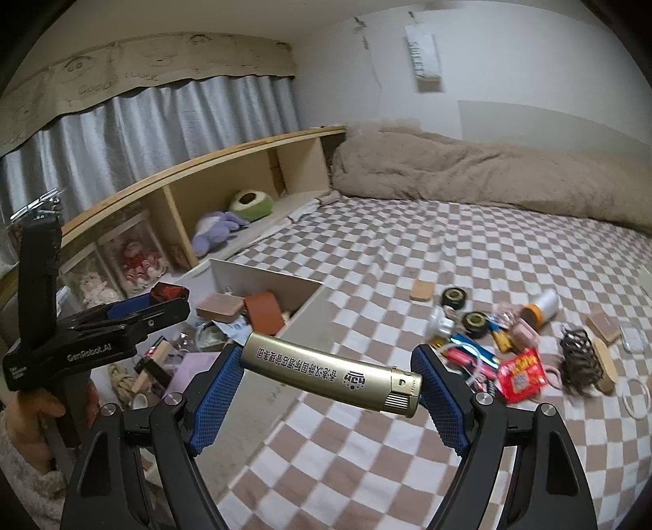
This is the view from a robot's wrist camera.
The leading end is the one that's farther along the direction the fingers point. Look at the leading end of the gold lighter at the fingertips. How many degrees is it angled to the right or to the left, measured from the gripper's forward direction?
71 degrees left
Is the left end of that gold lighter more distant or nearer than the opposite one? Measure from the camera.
More distant
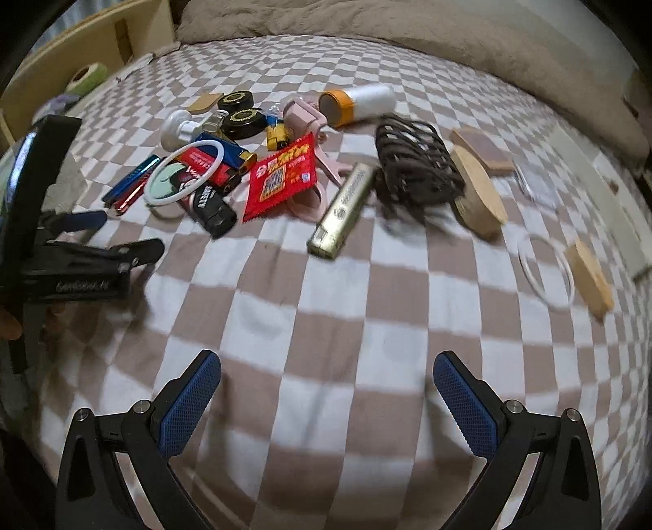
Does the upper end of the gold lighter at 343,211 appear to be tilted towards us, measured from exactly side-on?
Nope
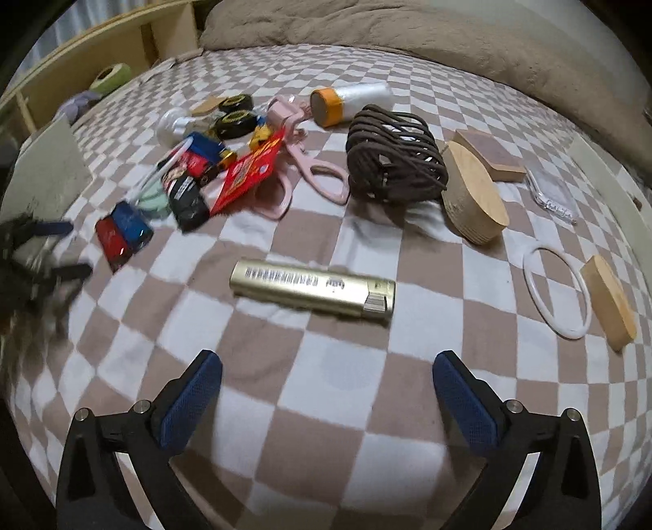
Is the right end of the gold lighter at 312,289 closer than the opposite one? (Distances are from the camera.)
Yep
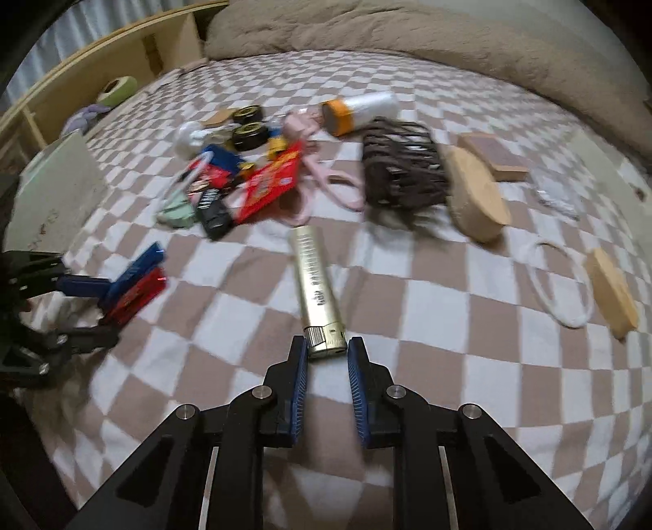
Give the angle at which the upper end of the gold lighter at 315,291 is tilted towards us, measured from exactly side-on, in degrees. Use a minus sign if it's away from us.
-30
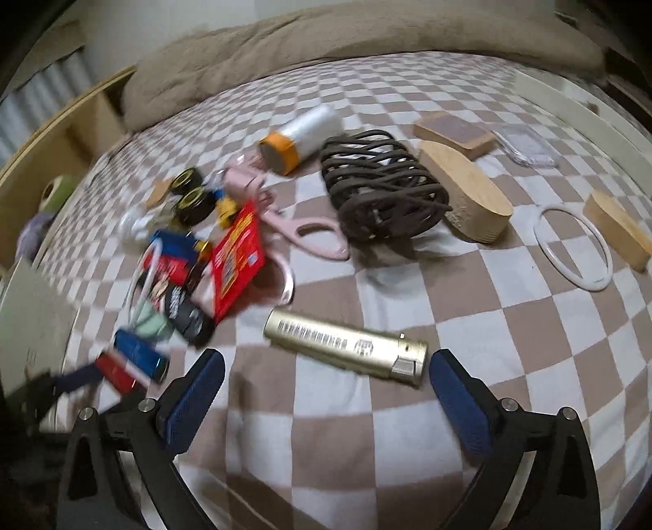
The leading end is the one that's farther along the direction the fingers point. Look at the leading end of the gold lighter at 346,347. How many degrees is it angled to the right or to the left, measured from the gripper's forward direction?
64 degrees left
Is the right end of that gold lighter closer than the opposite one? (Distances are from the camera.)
Yep
